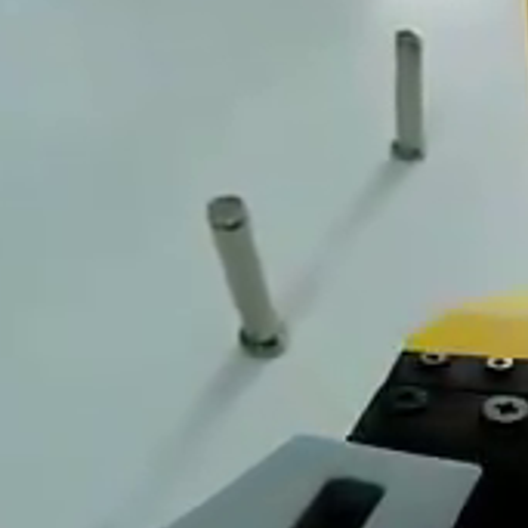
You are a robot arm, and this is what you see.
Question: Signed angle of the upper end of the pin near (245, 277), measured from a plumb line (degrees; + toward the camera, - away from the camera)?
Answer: 0

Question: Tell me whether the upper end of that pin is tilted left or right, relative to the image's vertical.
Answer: left

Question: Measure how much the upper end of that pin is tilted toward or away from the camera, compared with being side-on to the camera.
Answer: 46° toward

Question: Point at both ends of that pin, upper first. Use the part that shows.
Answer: (224, 197) and (271, 357)

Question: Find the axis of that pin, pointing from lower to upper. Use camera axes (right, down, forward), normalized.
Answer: [-0.15, -0.70, -0.70]

